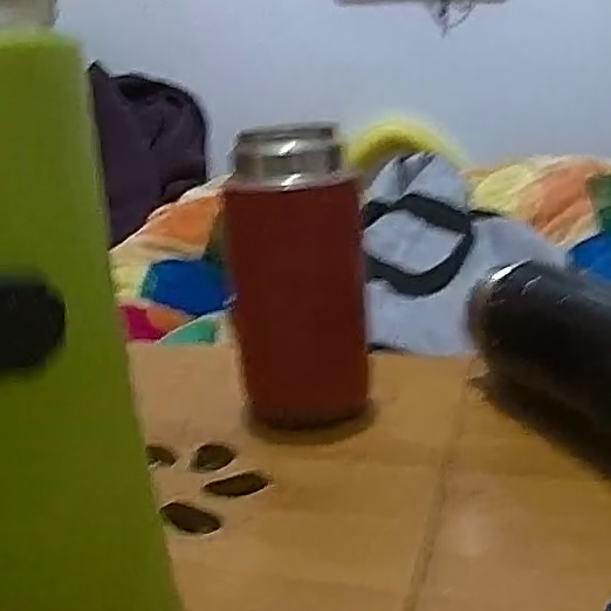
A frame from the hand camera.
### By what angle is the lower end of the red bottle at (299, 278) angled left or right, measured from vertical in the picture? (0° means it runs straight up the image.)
4° right.

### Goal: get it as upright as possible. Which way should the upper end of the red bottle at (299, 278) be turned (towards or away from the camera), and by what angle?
Turn it 1° towards the camera.

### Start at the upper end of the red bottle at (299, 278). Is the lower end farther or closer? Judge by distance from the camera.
Farther.

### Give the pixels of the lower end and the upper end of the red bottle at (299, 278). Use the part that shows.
(310, 430) and (287, 125)

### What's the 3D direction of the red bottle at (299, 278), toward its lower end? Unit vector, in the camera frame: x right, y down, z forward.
(0.07, 0.96, 0.28)

